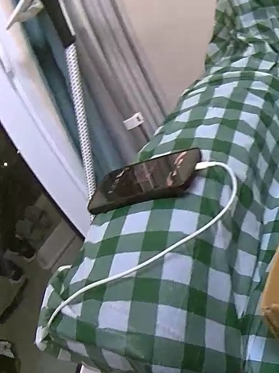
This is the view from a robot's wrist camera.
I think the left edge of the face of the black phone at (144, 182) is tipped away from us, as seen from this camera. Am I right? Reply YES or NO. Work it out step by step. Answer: Normal (right, down, forward): (-0.46, -0.74, -0.48)
Result: YES
